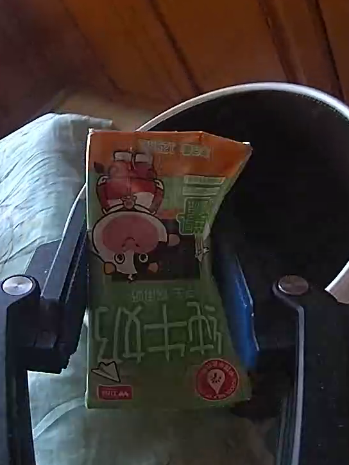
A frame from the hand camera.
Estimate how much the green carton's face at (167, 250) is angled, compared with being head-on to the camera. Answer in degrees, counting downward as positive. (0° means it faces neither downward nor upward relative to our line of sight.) 5
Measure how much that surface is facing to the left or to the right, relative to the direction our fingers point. right by 1°
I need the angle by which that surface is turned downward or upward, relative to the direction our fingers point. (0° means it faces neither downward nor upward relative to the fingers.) up by 31°
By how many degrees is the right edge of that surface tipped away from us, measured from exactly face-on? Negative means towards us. 3
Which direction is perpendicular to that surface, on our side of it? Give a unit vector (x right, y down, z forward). [0.07, 0.04, -1.00]
